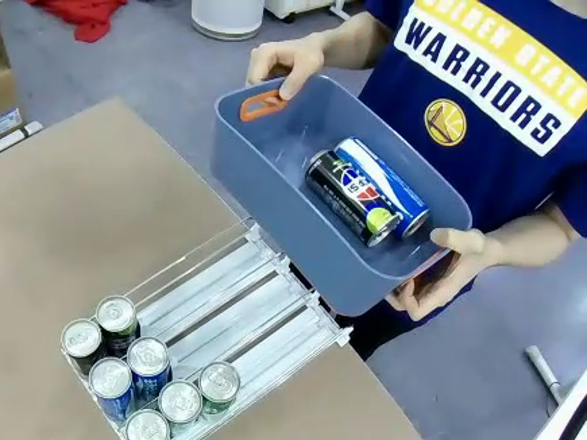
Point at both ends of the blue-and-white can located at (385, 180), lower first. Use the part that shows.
(425, 222) and (343, 139)
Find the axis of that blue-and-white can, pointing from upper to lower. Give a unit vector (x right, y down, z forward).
(0.64, 0.70, -0.32)
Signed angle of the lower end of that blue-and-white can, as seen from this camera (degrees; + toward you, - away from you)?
15
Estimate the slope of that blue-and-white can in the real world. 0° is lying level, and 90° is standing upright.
0°
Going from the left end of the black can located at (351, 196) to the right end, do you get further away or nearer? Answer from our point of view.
nearer
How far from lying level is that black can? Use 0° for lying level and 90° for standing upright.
1°
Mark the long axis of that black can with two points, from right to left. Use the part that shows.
(389, 234) and (311, 159)
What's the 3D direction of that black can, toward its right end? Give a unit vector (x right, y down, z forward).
(0.66, 0.67, -0.32)
